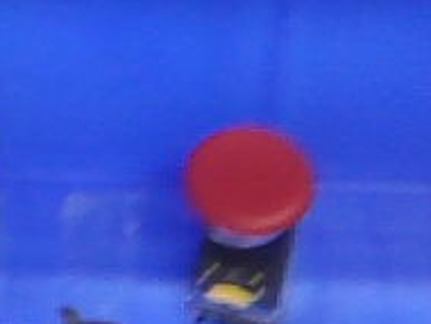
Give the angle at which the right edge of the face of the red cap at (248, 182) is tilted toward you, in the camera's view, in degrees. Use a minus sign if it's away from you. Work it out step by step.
Normal (right, down, forward): (0.01, -0.49, -0.87)
Result: -2
